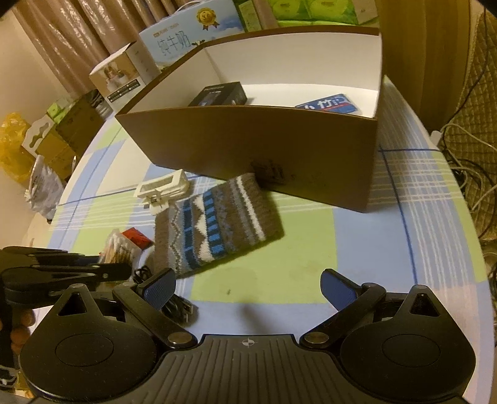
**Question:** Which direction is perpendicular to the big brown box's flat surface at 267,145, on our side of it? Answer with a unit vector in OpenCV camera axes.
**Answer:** x=-0.45, y=0.81, z=-0.39

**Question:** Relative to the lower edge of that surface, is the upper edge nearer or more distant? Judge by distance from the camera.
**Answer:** nearer

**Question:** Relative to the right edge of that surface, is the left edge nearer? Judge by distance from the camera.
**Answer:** no

